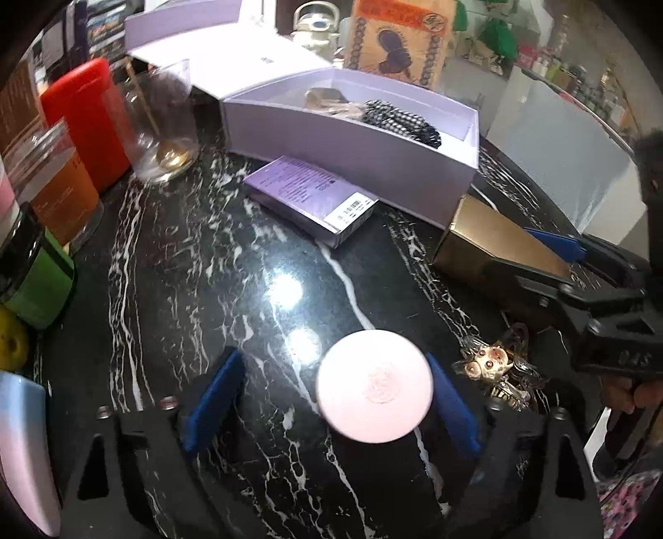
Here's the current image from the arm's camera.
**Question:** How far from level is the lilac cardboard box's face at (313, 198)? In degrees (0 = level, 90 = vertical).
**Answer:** 0°

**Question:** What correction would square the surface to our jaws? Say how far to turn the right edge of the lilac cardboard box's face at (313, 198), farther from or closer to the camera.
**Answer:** Turn it closer to the camera by 4°

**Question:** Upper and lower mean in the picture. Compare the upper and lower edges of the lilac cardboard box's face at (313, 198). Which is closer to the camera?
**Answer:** The lower edge

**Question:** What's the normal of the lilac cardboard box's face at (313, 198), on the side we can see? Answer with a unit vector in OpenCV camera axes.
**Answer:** [0.08, -0.57, -0.82]

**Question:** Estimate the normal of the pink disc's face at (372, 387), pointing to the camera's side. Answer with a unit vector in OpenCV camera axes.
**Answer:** [0.07, -0.56, -0.82]

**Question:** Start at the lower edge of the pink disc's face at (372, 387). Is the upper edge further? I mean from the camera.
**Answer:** Yes

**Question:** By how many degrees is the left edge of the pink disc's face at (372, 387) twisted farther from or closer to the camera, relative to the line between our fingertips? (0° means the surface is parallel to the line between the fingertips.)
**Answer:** Closer to the camera by 3°

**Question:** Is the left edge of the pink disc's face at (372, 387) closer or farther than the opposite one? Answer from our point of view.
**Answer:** Closer

